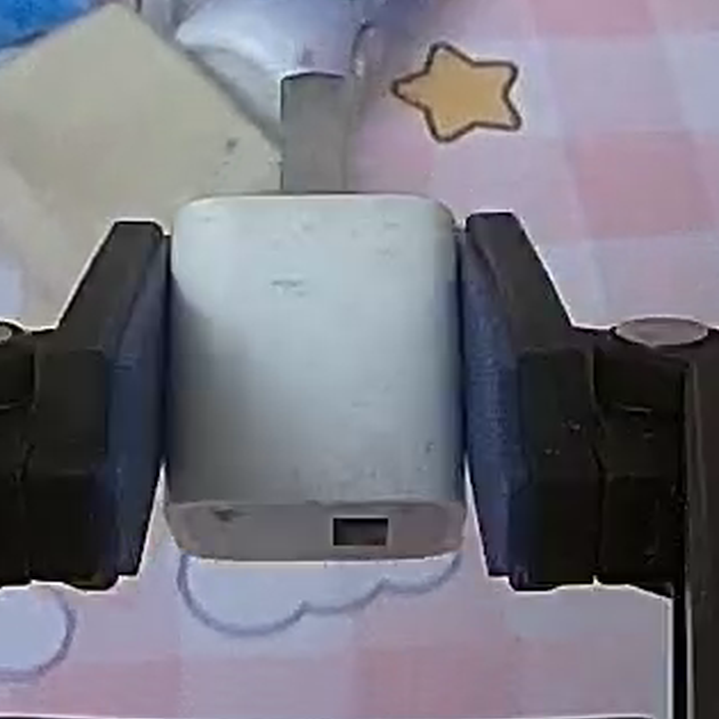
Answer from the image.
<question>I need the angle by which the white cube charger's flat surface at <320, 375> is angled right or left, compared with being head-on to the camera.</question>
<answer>Left by 3°</answer>
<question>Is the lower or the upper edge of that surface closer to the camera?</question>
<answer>The lower edge</answer>
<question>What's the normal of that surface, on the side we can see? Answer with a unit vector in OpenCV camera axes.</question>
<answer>(-0.03, -0.33, -0.94)</answer>
